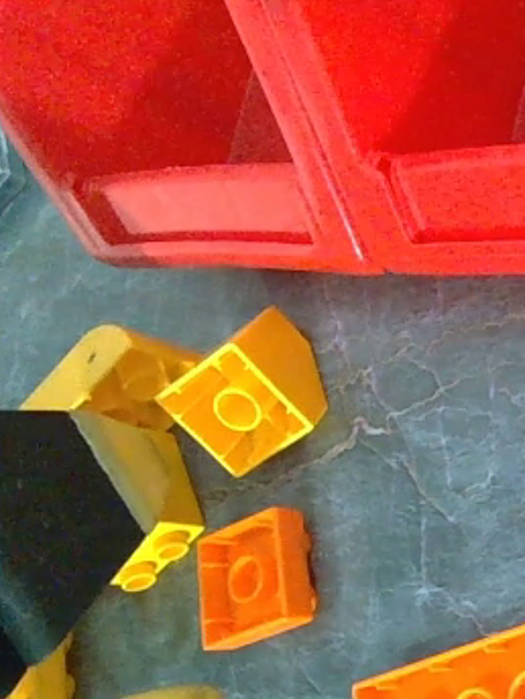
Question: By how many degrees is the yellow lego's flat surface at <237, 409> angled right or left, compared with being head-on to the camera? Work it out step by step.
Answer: Normal (right, down, forward): (-0.35, 0.36, -0.86)
Result: 24° left

